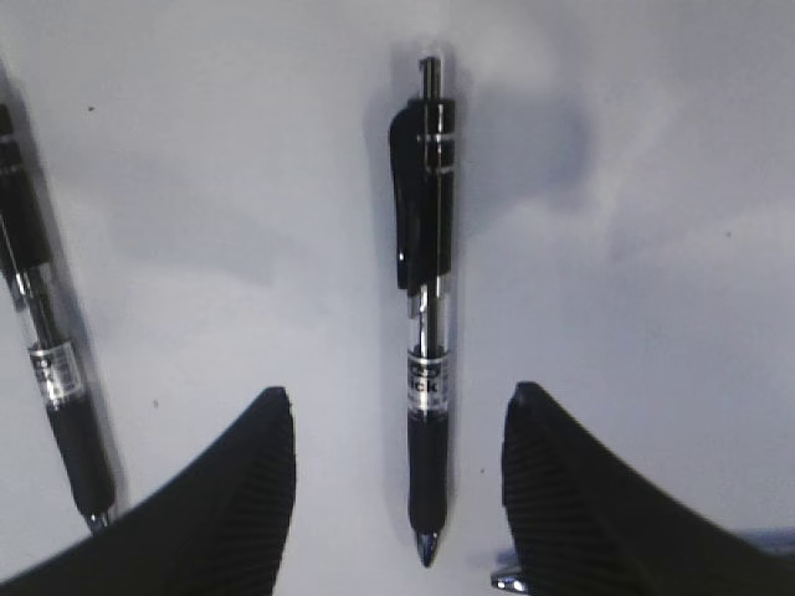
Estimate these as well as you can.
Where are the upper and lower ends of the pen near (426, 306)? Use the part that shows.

(421, 57) and (432, 566)

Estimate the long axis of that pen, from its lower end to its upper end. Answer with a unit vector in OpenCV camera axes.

(-0.04, -0.93, -0.37)

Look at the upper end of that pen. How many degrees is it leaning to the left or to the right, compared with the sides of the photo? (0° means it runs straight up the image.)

1° left

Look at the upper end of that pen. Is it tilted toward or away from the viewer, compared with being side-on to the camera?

toward

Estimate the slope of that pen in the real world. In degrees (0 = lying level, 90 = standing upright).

1°

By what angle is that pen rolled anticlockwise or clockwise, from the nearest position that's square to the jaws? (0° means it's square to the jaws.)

2° anticlockwise

